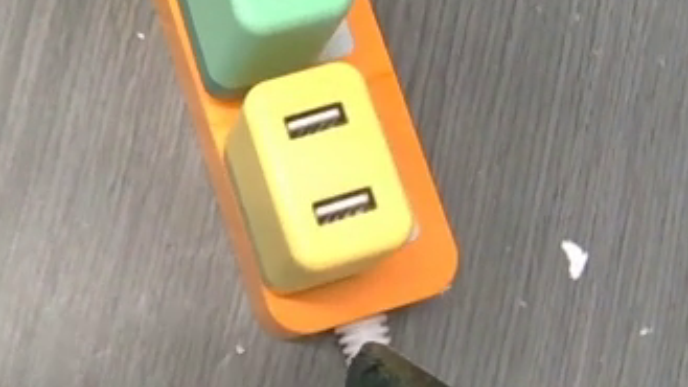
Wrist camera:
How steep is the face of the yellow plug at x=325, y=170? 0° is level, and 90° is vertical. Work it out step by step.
Normal (right, down, forward): (0.23, -0.19, -0.95)
Up: (0.20, -0.18, -0.96)
Result: 2 degrees

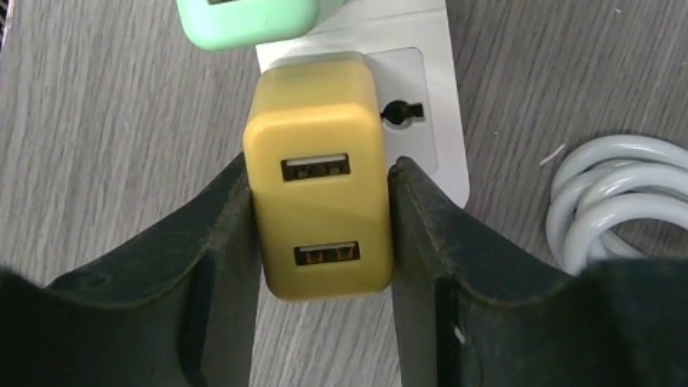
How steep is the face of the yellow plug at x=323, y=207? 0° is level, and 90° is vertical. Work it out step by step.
Normal (right, down, forward): (0.01, 0.44, -0.90)
Up: (-0.03, 0.36, -0.93)
Result: 6 degrees

